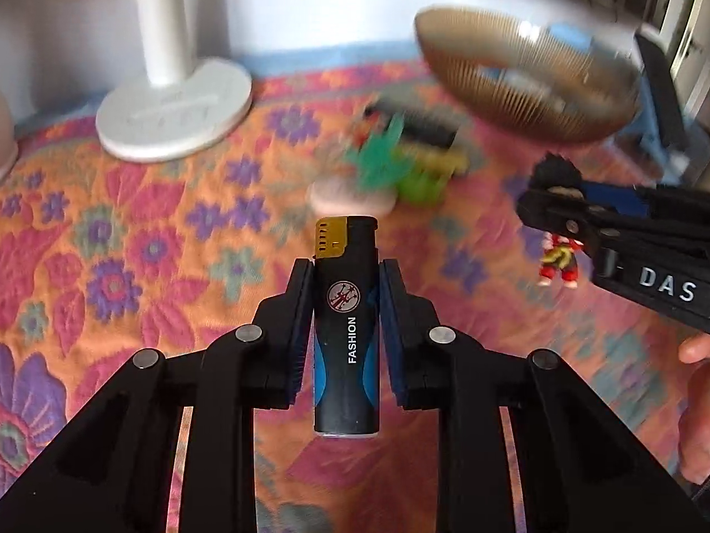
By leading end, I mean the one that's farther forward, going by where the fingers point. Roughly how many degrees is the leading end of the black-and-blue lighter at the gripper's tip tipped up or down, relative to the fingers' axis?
up by 40°

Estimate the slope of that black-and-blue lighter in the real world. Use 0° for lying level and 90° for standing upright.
12°

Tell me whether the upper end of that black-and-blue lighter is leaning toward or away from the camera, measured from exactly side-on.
away

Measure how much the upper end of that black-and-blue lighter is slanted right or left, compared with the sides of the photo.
right by 1°

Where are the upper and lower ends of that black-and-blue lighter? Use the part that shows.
349,216 and 347,437

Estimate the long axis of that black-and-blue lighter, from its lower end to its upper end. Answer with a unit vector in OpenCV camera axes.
[0.00, -0.94, 0.34]

